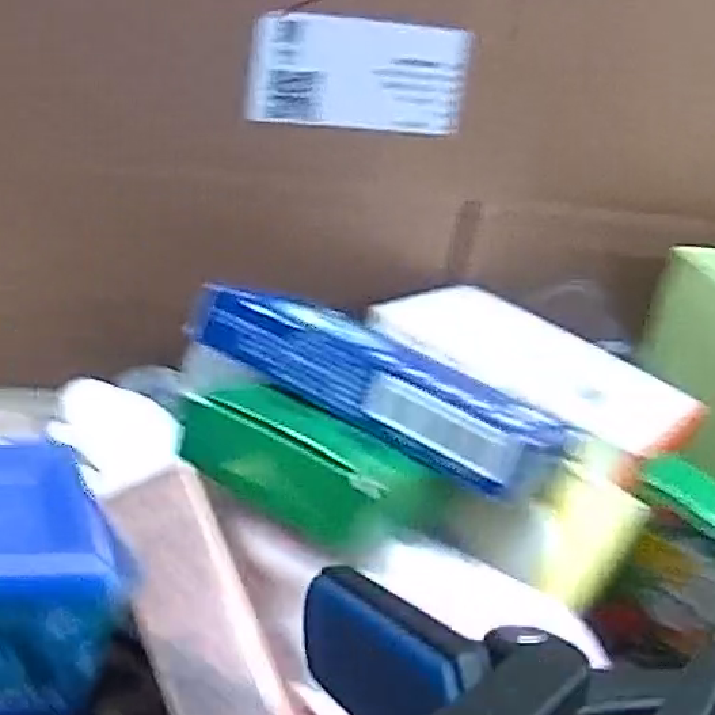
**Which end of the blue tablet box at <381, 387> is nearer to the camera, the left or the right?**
right

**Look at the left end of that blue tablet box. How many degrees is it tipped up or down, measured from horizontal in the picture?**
27 degrees up

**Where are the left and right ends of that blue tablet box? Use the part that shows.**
<200, 298> and <558, 478>

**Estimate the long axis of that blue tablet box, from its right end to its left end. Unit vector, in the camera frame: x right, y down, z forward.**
(-0.82, -0.39, 0.41)

